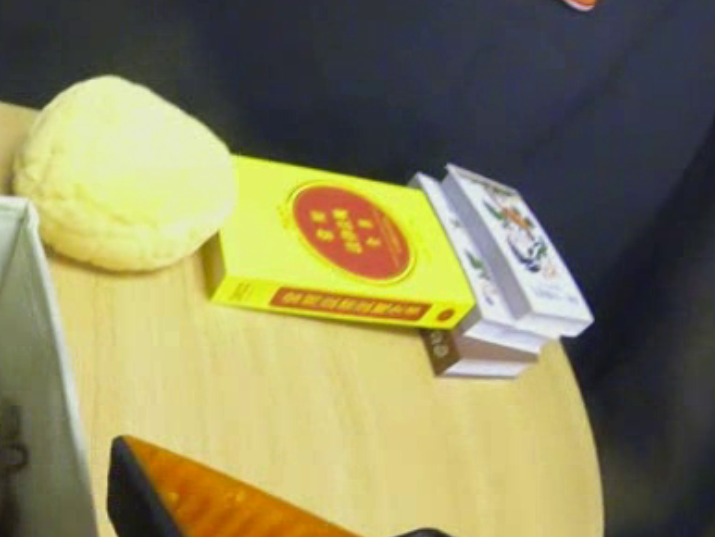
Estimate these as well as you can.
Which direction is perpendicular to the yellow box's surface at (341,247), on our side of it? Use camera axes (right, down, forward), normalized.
x=0.49, y=-0.63, z=-0.61
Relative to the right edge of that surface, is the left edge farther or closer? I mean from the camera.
closer
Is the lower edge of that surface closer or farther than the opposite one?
closer
